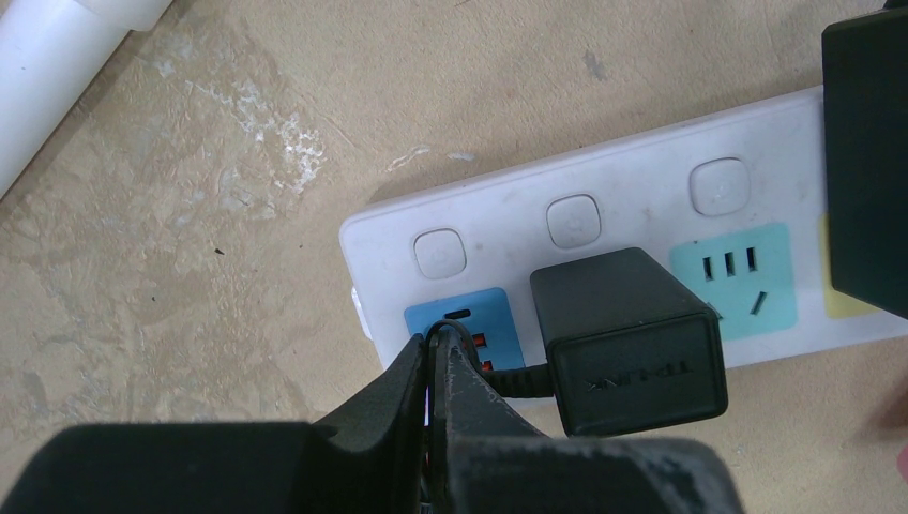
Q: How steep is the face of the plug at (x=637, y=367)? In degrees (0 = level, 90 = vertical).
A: 4 degrees.
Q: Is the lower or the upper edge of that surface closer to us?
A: The upper edge.
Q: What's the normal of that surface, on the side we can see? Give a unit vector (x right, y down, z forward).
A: (-0.05, 0.24, -0.97)
